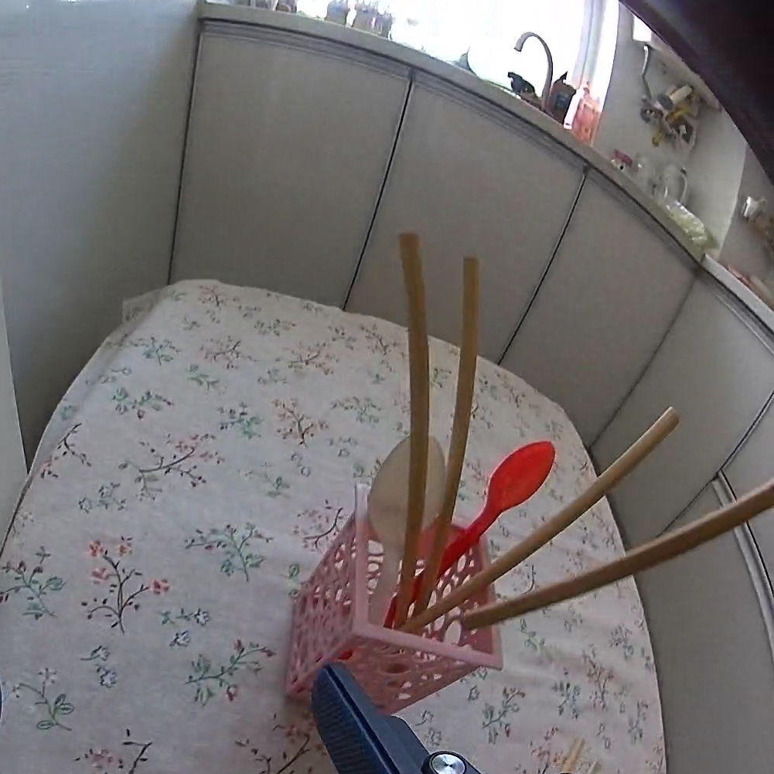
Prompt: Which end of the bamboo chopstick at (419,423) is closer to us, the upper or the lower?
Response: The upper end

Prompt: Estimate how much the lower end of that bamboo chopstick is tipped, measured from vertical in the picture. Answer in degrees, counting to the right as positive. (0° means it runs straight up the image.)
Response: -1

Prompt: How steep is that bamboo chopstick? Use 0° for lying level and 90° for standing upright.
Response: 60°

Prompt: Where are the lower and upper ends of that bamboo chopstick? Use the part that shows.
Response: (402,613) and (408,233)

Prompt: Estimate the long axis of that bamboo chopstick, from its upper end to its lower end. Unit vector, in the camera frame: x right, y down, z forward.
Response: x=0.00, y=0.97, z=0.24

